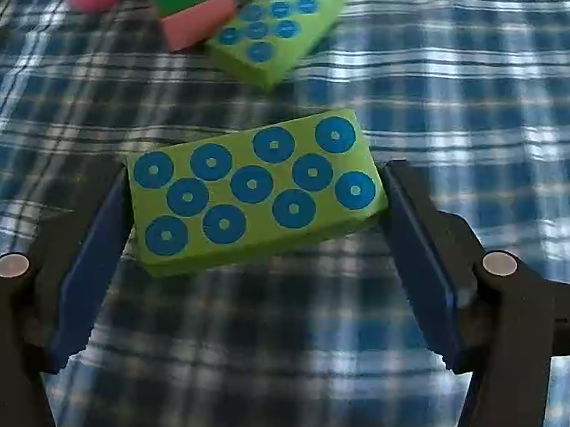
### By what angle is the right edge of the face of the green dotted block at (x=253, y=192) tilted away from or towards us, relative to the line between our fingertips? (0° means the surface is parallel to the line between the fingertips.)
Towards us by 2°

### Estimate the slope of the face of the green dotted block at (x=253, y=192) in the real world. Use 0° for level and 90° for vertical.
7°

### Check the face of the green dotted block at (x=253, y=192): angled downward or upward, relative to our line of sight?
Upward

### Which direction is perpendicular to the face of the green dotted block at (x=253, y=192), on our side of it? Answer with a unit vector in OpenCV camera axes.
x=0.02, y=-0.32, z=-0.95

